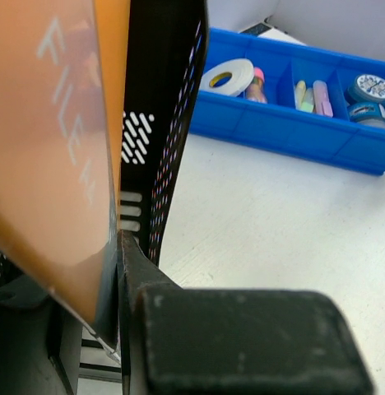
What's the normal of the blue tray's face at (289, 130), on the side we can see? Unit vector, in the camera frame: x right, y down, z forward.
x=-0.12, y=0.82, z=-0.56
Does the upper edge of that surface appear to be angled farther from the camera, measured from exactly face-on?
No
